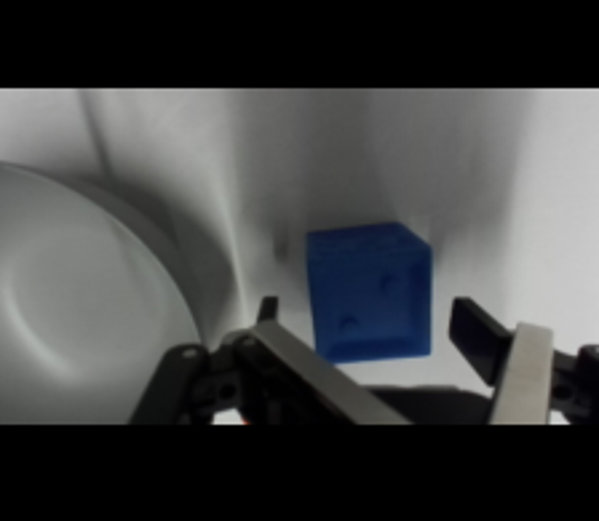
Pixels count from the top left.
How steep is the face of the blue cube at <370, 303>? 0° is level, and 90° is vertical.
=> 1 deg
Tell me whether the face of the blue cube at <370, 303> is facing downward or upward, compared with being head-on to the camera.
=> down
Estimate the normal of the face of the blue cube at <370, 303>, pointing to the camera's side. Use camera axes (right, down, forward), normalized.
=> (-0.02, 0.29, -0.96)
